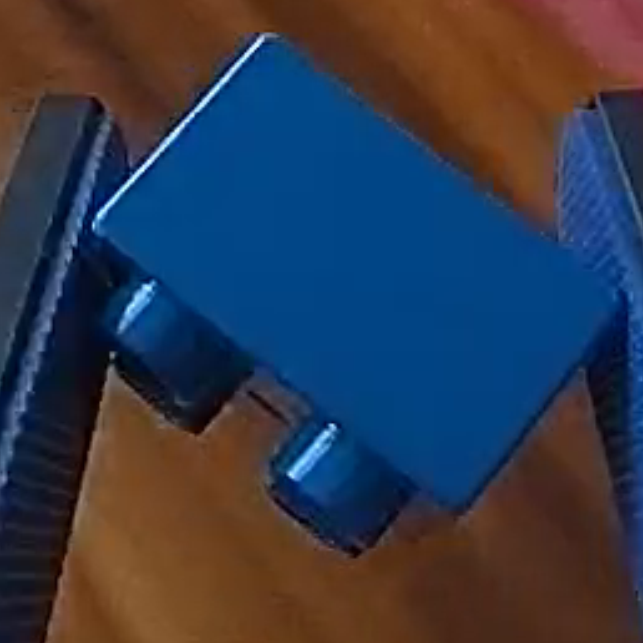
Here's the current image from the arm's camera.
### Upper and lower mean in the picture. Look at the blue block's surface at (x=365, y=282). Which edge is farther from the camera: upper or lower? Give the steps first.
Normal (right, down, forward): x=0.04, y=-0.25, z=-0.97
Result: upper

